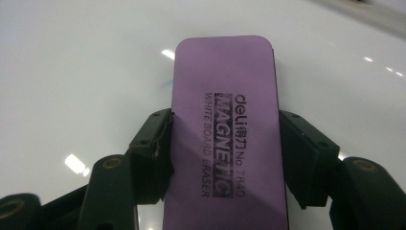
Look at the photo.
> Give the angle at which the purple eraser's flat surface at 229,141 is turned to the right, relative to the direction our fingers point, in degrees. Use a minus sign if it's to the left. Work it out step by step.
Normal (right, down, forward): (-0.10, -0.25, -0.96)
Fingers: (-0.01, -0.31, 0.95)
Result: -7
